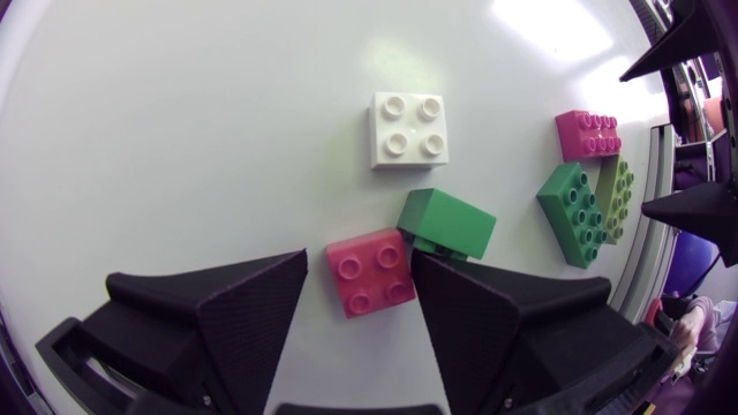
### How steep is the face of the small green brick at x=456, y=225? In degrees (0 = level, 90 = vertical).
2 deg

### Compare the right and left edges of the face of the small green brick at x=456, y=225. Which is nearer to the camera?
left

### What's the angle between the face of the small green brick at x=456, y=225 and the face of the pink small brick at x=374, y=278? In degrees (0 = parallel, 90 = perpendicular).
2 deg

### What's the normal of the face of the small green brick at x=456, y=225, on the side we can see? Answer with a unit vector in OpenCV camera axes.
[0.11, 0.02, -0.99]

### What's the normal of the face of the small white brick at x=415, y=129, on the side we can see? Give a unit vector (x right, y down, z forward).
[0.12, 0.06, -0.99]

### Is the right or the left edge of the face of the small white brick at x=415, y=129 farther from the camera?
right

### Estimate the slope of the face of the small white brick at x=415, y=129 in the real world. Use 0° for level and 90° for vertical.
1 deg

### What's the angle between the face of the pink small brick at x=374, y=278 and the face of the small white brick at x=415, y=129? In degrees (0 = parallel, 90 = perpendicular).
4 deg

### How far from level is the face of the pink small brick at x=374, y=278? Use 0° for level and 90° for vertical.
4 deg

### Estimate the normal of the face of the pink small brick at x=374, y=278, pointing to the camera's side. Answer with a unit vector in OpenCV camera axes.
[0.10, -0.01, -1.00]

